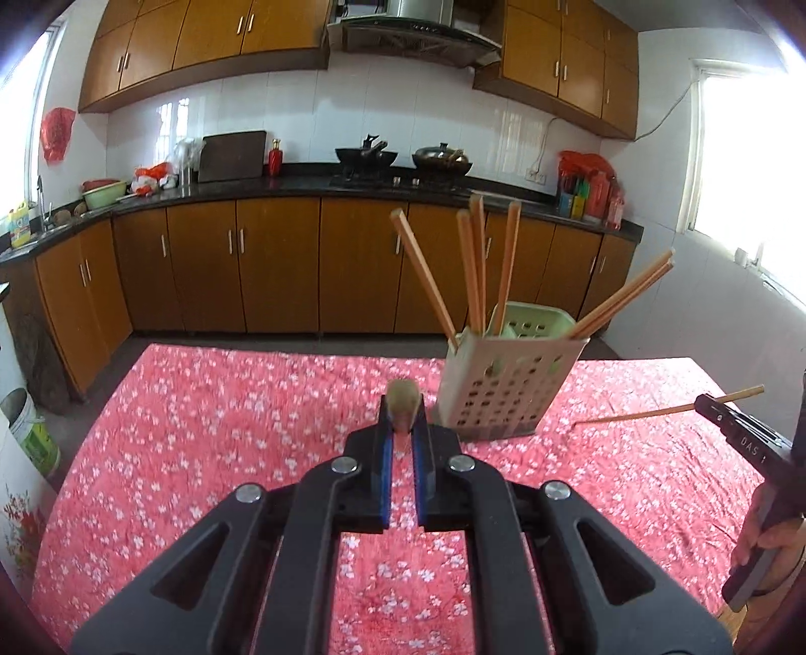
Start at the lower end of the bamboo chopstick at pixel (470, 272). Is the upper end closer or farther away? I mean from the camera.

closer

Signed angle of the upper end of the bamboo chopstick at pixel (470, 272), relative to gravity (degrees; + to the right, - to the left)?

-15

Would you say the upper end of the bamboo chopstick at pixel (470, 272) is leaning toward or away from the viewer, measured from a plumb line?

toward the viewer

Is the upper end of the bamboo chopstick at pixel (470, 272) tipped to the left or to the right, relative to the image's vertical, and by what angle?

6 degrees to the left

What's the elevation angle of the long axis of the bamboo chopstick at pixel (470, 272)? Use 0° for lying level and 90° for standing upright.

62 degrees

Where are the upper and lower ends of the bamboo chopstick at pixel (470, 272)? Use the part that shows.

(463, 209) and (475, 335)

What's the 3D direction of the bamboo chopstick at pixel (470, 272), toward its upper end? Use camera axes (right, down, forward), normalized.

[-0.22, -0.63, -0.75]

